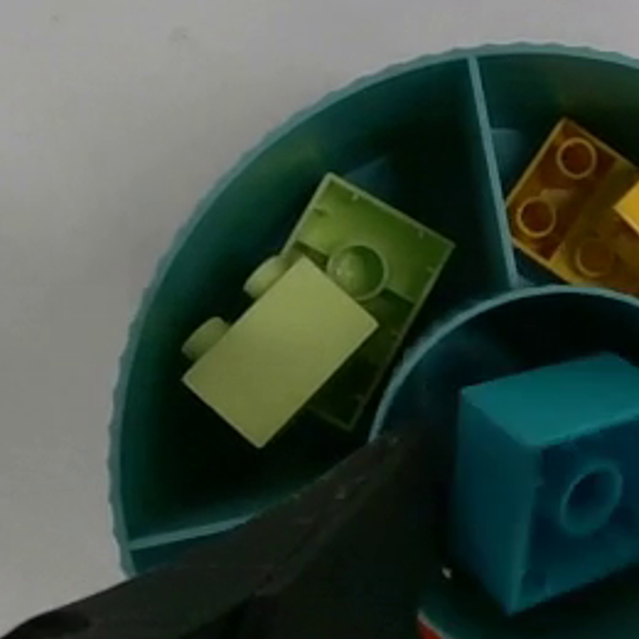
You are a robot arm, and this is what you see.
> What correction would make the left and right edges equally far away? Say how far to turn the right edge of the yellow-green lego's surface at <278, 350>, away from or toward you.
turn it away from me by 6°
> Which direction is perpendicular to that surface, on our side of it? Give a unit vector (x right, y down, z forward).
[-0.07, -0.09, -0.99]
